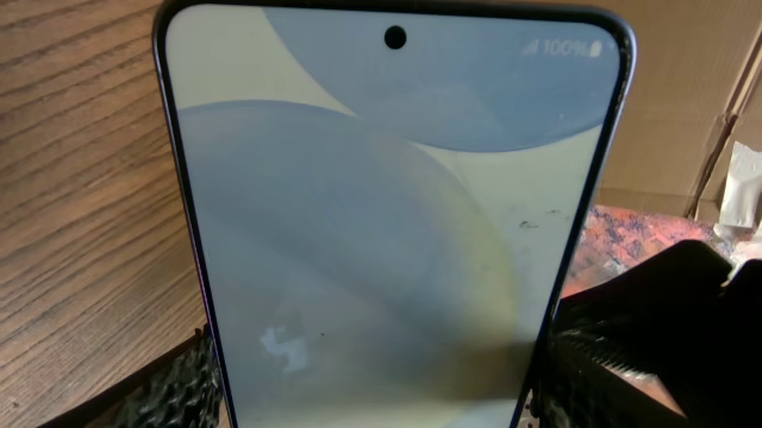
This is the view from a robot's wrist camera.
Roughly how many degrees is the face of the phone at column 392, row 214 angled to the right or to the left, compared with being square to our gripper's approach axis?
0°

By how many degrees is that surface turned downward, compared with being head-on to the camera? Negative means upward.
24

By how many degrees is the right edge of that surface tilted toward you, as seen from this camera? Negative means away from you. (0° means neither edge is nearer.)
-2

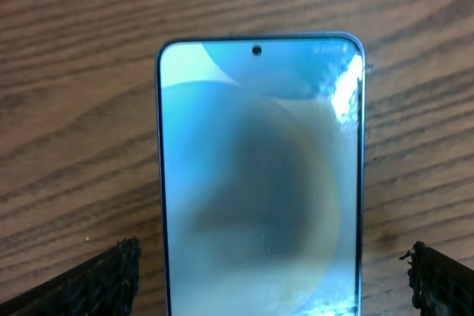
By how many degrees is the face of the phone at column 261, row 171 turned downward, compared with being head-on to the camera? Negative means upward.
8

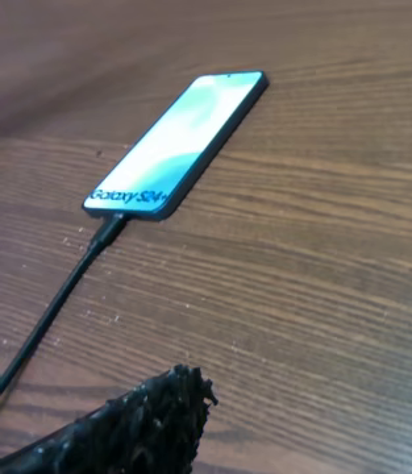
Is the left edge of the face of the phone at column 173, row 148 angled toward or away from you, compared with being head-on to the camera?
Away

